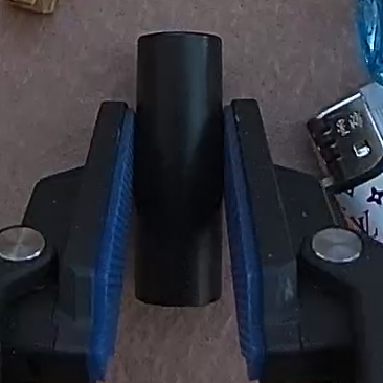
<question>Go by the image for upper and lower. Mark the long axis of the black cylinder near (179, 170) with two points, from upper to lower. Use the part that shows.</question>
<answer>(174, 32) and (183, 306)</answer>
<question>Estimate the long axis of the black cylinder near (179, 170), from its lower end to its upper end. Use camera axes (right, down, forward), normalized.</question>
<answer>x=-0.03, y=-0.99, z=-0.14</answer>
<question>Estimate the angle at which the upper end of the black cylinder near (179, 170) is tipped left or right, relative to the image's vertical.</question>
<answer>2 degrees left</answer>
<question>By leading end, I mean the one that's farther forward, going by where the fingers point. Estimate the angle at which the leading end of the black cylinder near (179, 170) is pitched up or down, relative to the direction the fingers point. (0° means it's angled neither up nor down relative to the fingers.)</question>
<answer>62 degrees up</answer>
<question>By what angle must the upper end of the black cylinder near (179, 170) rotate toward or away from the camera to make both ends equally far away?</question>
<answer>turn it 6 degrees away from the camera</answer>
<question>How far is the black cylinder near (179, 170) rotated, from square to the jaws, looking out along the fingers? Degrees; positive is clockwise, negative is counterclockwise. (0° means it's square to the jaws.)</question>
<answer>-2</answer>
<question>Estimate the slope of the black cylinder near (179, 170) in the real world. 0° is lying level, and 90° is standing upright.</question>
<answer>3 degrees</answer>
